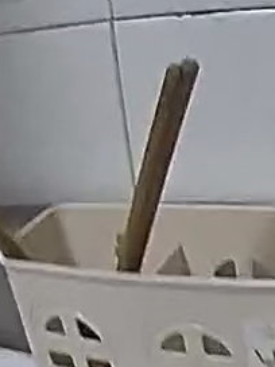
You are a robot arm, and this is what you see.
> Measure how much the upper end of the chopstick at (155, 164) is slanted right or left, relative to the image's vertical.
16 degrees right
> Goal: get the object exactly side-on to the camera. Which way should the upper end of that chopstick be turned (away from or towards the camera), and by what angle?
turn it 37 degrees away from the camera
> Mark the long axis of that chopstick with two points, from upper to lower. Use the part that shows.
(187, 57) and (126, 272)
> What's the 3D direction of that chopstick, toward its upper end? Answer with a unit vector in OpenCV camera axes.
[0.20, -0.77, -0.61]
